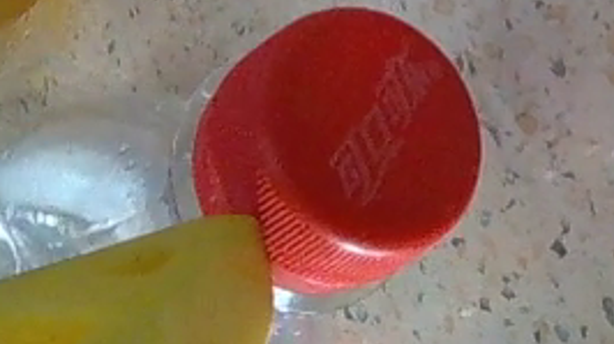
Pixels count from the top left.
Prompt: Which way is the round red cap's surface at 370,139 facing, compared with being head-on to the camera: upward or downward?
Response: Up.

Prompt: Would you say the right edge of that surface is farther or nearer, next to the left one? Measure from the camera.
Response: Farther.

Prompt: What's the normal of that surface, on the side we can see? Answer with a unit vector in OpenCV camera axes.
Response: x=0.27, y=-0.27, z=-0.93

